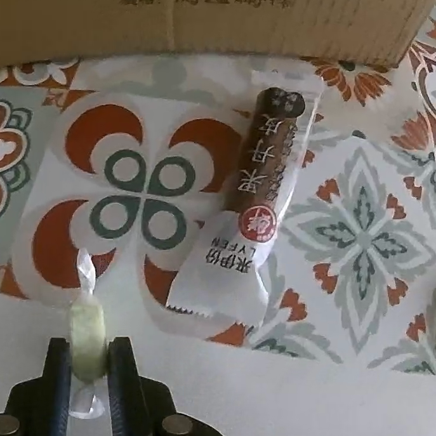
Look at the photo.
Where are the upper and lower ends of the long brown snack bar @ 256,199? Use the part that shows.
297,73 and 204,323

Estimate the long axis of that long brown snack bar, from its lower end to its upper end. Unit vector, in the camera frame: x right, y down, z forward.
(0.37, -0.85, 0.38)

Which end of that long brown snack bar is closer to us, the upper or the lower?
the lower end

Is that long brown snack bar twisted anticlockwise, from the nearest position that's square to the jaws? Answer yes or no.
no

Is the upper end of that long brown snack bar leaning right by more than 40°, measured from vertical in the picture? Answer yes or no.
no

